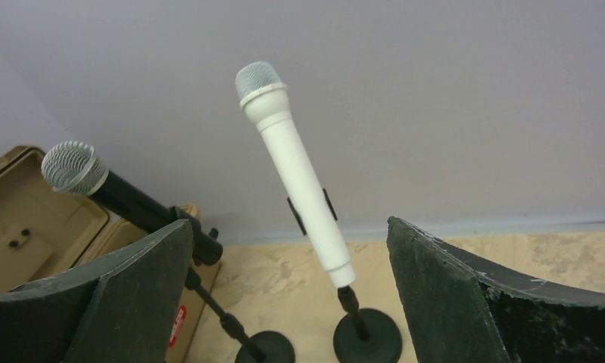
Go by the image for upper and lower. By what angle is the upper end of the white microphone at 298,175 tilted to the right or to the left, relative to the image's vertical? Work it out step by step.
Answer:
Ends: upper 250,64; lower 345,286
Result: 23 degrees left.
